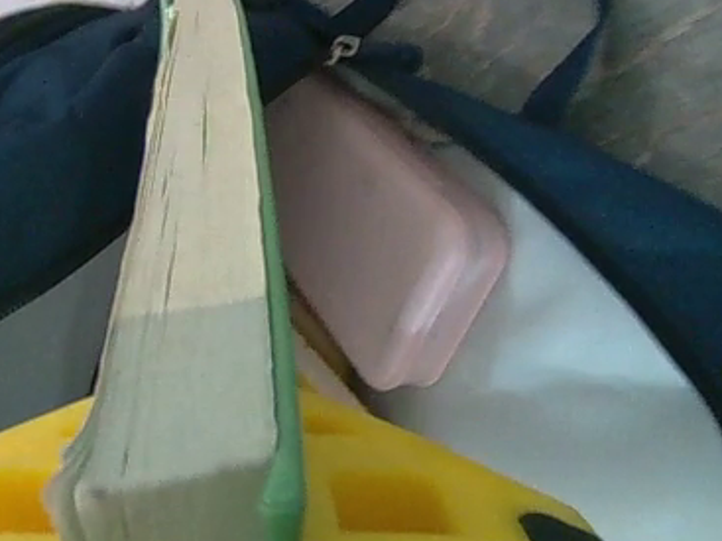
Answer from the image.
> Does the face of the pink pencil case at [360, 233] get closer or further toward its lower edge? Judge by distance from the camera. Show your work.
Normal (right, down, forward): x=-0.71, y=-0.10, z=-0.70
Result: closer
